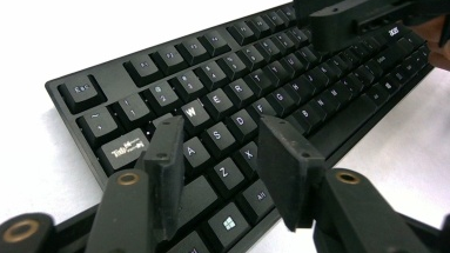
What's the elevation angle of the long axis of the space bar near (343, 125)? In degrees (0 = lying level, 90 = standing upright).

2°

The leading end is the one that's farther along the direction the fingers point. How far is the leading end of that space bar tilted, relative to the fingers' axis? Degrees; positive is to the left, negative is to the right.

-53

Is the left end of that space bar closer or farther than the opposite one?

closer

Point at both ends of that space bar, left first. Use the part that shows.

(317, 149) and (372, 100)

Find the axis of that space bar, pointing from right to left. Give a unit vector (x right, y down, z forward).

[-0.72, 0.45, -0.52]

